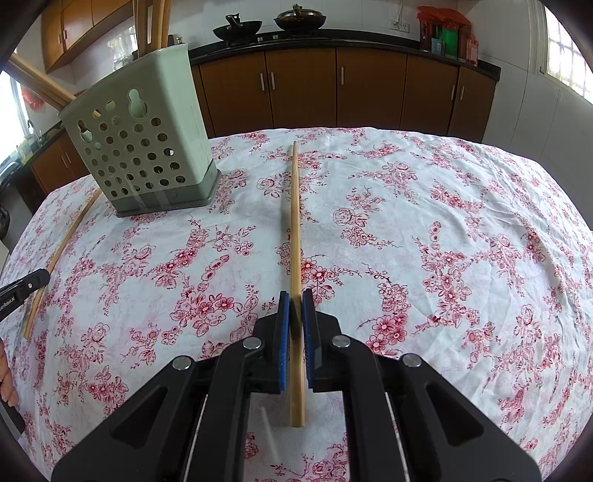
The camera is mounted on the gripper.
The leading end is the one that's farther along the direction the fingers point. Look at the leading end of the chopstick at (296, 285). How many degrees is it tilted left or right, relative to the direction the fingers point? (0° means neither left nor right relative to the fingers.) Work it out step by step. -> Ends: upper (295, 141); lower (297, 427)
Axis, lower to upper (right, down, forward): [-0.01, -0.77, 0.64]
Fingers: [0.00, -0.26, 0.97]
Result: Left by 1 degree.
